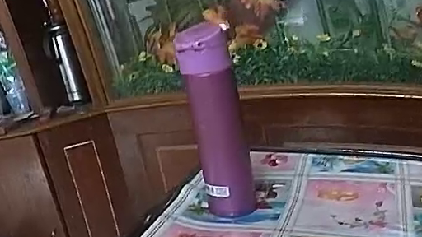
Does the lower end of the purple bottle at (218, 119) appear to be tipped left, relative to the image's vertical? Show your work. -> Ends: lower (232, 217); upper (196, 22)
Result: No
